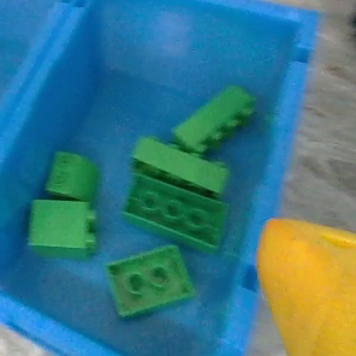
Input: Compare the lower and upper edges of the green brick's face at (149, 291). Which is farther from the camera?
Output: Upper
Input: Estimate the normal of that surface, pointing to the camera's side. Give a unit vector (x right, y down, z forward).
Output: (0.05, -0.40, -0.92)
